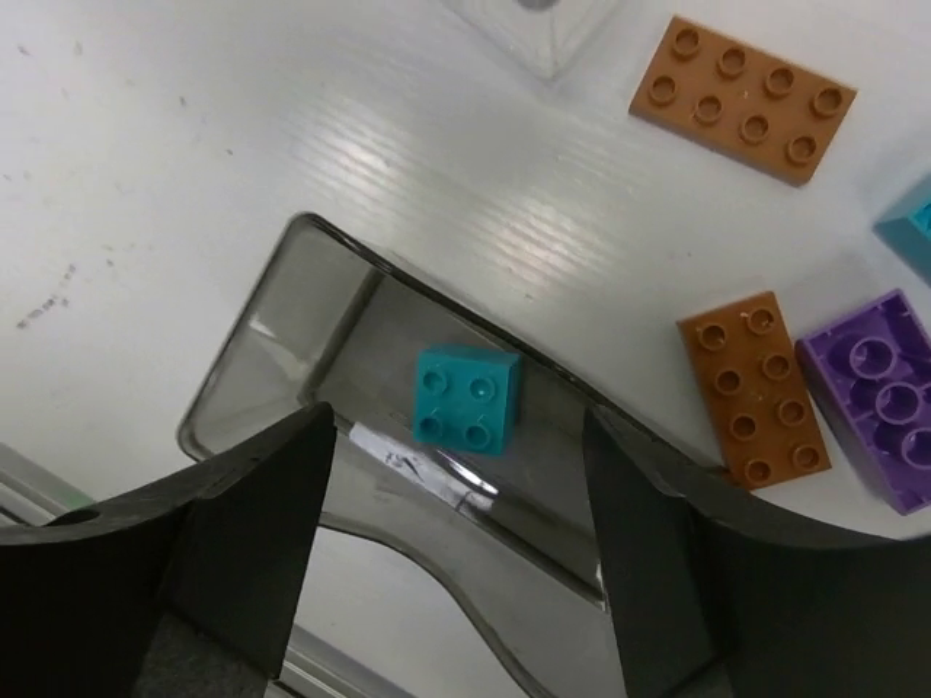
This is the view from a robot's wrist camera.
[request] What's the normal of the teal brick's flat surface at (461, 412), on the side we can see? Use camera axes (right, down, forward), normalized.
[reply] (-0.25, 0.11, -0.96)
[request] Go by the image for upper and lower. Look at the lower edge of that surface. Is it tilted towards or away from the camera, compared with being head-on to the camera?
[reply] away
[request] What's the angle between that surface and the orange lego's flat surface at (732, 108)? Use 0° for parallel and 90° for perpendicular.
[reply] 3°
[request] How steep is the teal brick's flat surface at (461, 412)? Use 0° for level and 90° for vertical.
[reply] 4°
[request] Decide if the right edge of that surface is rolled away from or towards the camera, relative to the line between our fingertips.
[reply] towards
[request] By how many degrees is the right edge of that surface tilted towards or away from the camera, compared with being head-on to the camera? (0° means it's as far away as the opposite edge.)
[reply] towards by 15°
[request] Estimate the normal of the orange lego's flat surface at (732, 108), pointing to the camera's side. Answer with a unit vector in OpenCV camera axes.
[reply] (-0.19, 0.11, -0.98)
